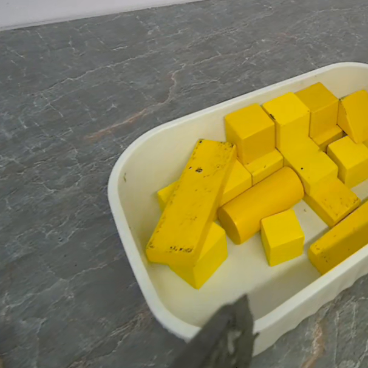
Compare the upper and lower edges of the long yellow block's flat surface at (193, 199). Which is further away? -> the upper edge
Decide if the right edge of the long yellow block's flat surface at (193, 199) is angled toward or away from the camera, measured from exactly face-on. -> toward the camera
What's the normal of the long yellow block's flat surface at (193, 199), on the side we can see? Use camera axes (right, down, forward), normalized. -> [-0.14, -0.62, -0.77]
